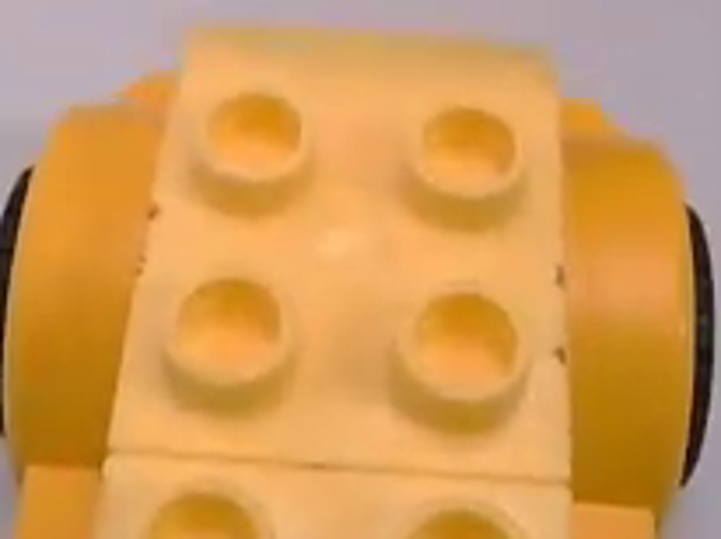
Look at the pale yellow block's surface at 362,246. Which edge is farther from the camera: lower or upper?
The upper edge

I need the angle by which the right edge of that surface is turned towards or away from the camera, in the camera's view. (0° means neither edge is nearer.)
Away from the camera by 2 deg

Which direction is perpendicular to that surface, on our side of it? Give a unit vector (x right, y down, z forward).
[0.03, -0.51, -0.86]

